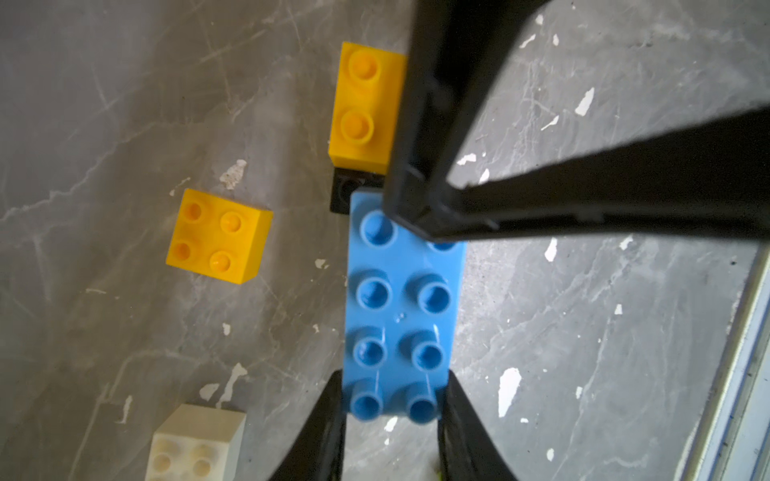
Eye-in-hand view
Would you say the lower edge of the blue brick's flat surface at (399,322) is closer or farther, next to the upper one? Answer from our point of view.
farther

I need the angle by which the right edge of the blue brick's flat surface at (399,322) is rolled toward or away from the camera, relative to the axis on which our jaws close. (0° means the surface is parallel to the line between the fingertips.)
away by 1 deg

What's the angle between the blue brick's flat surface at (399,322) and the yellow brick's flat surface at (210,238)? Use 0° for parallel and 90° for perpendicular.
7 deg

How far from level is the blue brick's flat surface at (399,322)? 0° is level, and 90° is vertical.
9 deg

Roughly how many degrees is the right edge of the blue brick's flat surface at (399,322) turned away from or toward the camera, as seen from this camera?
away by 4 deg

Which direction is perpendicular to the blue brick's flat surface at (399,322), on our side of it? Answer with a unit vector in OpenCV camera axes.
x=0.02, y=0.19, z=-0.98

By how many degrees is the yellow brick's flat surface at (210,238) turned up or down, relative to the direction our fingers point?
up by 23 deg

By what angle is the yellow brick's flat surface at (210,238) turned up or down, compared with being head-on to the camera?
down by 5 deg

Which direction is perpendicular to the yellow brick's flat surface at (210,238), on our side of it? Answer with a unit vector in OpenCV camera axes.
x=0.09, y=0.09, z=-0.99

